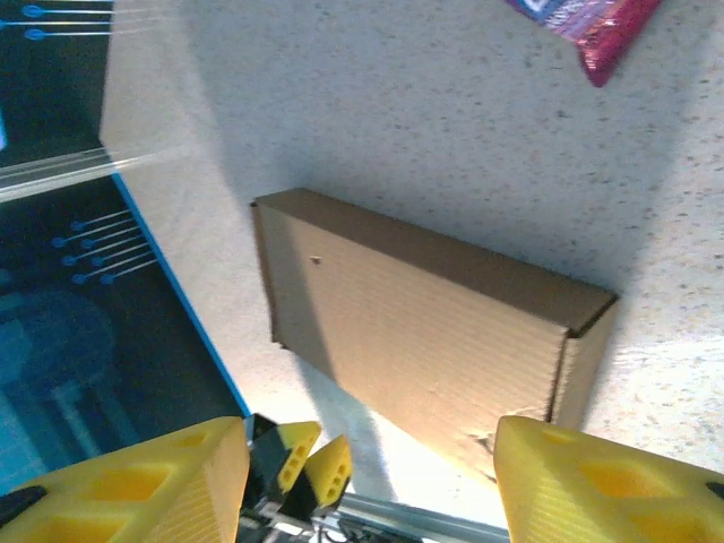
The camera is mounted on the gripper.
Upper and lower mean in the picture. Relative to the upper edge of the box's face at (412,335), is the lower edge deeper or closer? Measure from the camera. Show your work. Normal (right, down, forward): [-0.70, 0.38, -0.60]
Result: deeper
